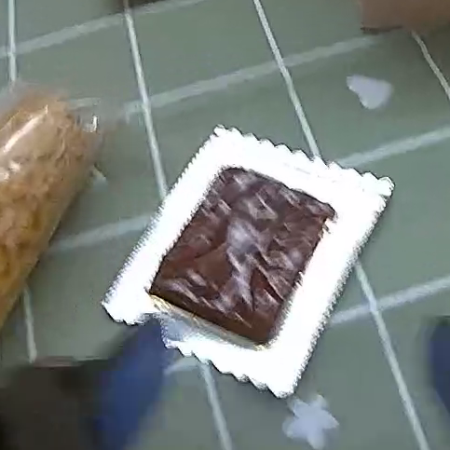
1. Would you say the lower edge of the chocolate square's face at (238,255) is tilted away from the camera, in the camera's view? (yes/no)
no
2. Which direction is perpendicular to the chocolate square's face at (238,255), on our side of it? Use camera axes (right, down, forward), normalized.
[-0.10, -0.51, -0.85]
